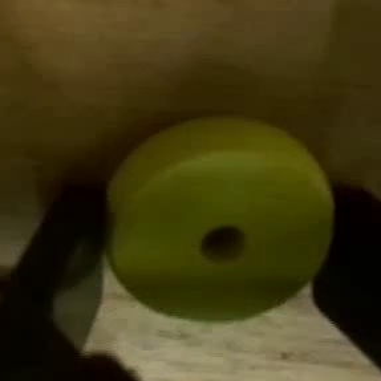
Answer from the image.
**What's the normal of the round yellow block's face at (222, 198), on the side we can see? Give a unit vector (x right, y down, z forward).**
(0.15, 0.55, -0.82)

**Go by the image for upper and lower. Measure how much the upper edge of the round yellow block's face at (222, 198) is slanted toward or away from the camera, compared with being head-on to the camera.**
toward the camera by 35°

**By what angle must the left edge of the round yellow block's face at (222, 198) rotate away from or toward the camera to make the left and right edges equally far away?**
turn it away from the camera by 12°

